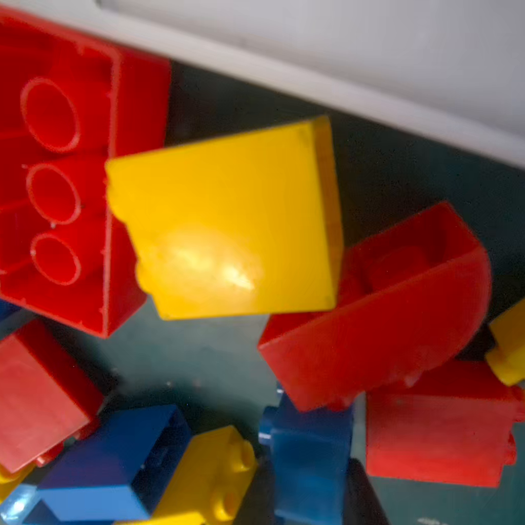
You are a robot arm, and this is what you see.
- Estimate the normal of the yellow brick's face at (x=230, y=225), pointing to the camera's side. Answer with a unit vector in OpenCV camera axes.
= [-0.25, 0.34, -0.90]
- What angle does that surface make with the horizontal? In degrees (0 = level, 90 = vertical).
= 2°.
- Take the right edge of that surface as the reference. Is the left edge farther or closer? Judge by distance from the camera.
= Farther.
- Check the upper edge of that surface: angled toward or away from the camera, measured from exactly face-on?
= Toward.
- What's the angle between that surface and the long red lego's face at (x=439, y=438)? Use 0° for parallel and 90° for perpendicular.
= 3°.
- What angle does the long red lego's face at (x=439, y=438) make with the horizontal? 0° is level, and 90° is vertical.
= 1°.
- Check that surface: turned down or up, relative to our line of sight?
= Down.
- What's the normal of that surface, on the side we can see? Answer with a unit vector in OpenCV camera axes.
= [-0.24, 0.38, -0.90]
